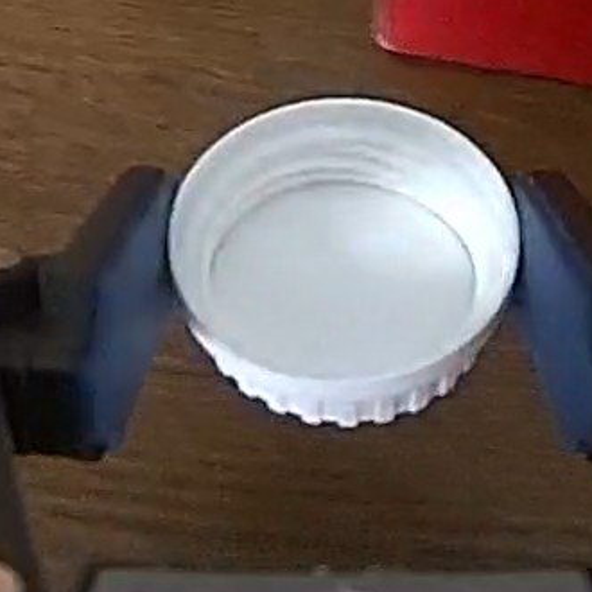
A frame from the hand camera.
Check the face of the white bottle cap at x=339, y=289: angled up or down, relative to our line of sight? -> up
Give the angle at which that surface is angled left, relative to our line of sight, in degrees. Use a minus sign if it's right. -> -2
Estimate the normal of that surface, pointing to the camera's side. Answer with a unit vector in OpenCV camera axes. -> x=0.01, y=-0.55, z=-0.83
